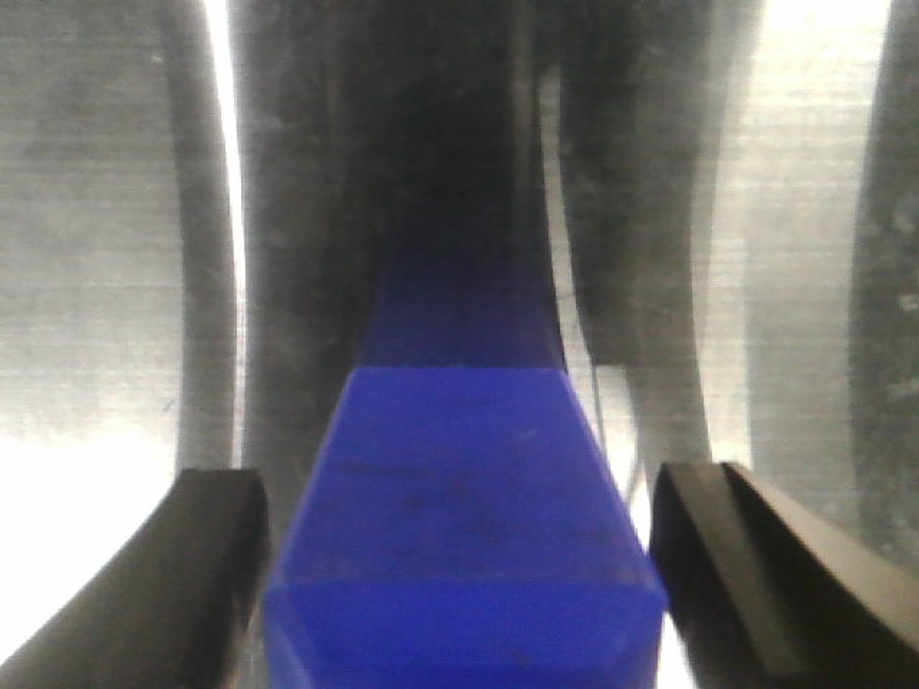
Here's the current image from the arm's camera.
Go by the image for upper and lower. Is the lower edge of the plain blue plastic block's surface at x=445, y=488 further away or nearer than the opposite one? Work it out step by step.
Normal (right, down, forward): [0.00, -0.95, -0.32]
Result: nearer

